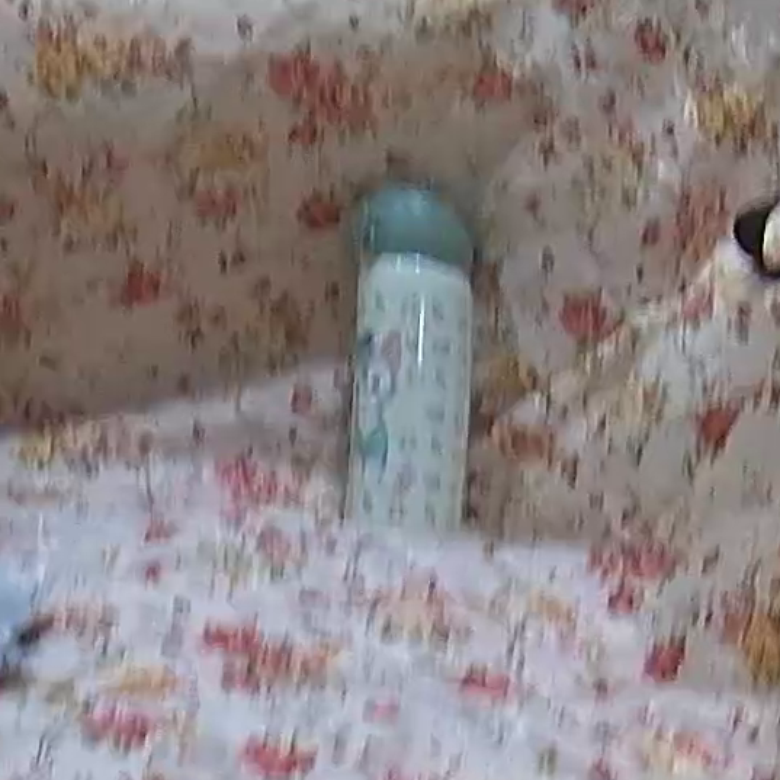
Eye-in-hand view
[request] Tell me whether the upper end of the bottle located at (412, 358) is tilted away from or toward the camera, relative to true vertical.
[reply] Away.
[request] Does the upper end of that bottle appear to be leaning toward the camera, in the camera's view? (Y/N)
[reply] N
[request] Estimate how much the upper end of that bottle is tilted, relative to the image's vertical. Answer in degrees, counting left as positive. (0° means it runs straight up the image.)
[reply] -1
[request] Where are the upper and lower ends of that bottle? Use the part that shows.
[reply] (410, 185) and (403, 531)
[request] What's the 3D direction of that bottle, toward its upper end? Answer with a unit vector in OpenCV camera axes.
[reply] (0.10, -0.99, 0.14)
